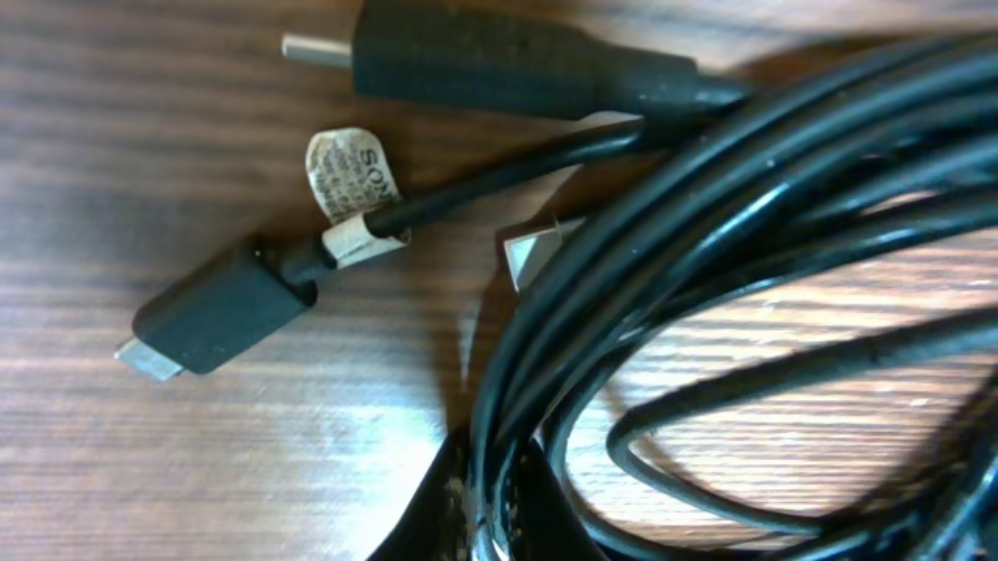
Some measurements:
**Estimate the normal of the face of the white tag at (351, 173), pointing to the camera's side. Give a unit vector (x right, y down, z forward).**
(0.05, 0.58, -0.81)

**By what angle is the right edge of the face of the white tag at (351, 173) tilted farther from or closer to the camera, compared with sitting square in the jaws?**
Farther by 3 deg

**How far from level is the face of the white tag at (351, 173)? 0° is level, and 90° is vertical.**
0 deg

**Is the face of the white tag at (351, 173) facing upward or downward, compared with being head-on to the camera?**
Down

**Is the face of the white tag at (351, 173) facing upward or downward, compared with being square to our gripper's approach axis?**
Down

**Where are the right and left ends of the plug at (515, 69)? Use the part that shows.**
(745, 93) and (283, 47)

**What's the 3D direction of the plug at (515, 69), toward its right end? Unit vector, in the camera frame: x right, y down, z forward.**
(1.00, 0.07, 0.06)

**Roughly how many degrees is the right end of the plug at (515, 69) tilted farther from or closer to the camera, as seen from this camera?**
Farther by 4 deg

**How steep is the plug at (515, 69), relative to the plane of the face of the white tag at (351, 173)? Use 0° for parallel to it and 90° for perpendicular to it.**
2 deg

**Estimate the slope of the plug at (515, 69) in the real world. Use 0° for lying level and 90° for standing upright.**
2 deg

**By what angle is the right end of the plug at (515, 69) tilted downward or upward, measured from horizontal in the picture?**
Down by 6 deg

